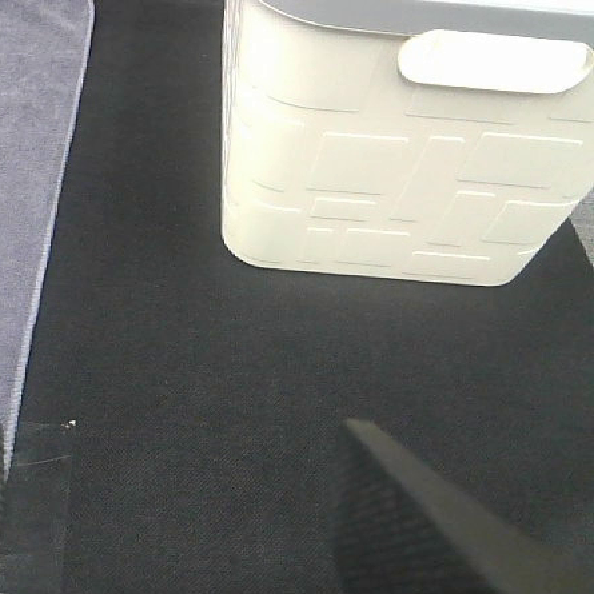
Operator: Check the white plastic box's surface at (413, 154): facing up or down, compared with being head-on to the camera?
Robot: down
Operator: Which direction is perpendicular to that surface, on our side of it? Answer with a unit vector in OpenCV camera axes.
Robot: x=0.02, y=0.83, z=-0.55
